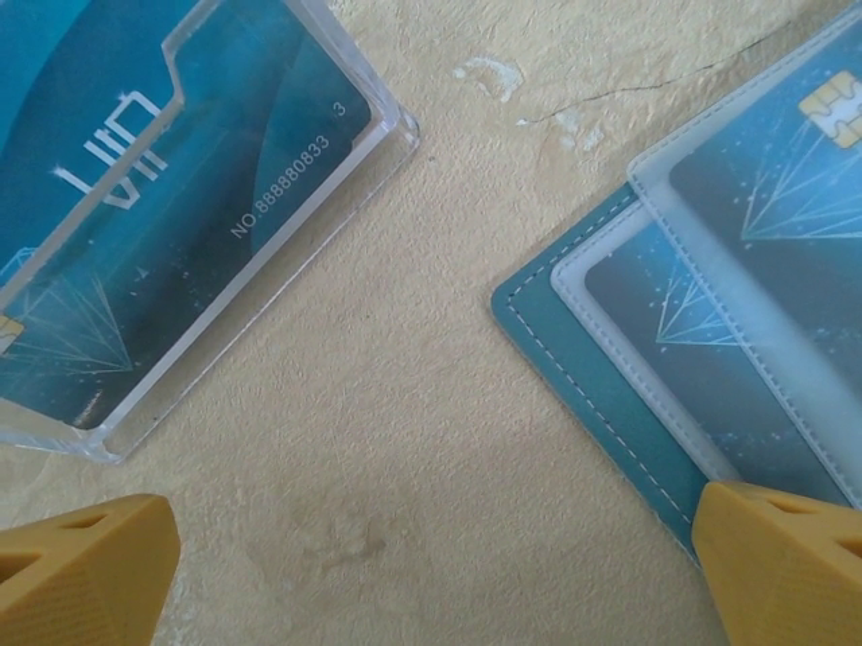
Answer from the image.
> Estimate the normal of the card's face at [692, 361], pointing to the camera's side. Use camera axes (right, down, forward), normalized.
x=-0.22, y=-0.09, z=-0.97
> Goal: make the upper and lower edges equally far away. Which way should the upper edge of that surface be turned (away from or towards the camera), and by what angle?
turn it 2° towards the camera
